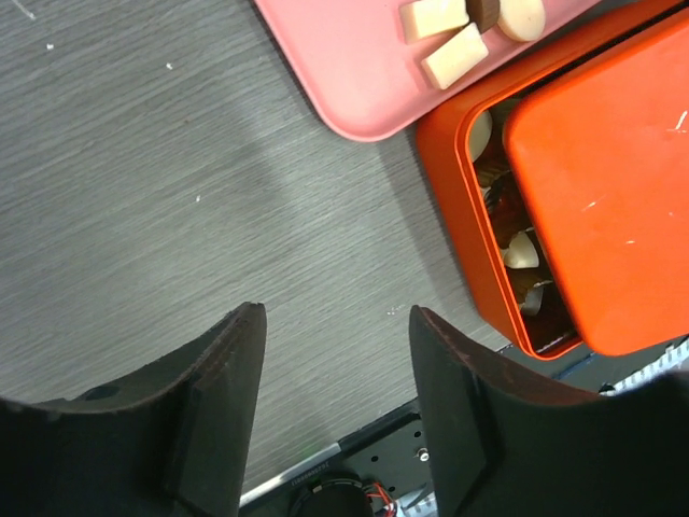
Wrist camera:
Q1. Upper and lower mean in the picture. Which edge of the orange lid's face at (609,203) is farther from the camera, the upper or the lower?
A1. Lower

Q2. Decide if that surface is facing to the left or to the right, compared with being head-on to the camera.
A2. Right

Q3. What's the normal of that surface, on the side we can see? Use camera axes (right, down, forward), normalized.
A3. x=0.20, y=0.33, z=-0.92

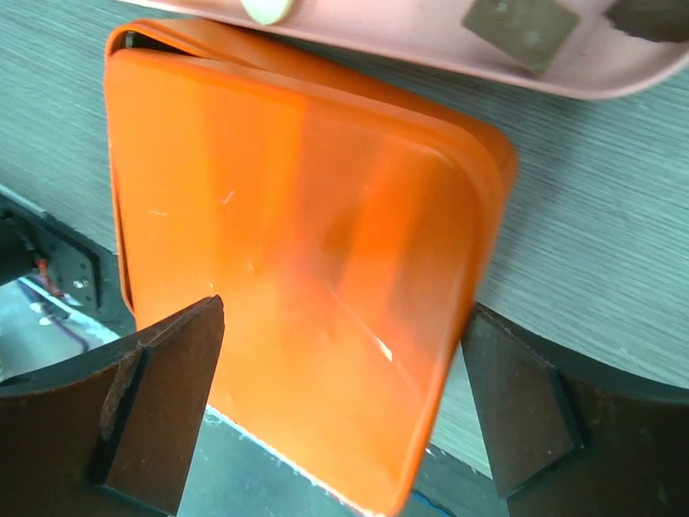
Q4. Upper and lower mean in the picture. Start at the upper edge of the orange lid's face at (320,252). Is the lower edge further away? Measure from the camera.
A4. Yes

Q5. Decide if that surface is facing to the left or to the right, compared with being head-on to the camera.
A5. Left

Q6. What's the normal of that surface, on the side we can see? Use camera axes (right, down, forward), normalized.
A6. x=-0.51, y=0.35, z=-0.78

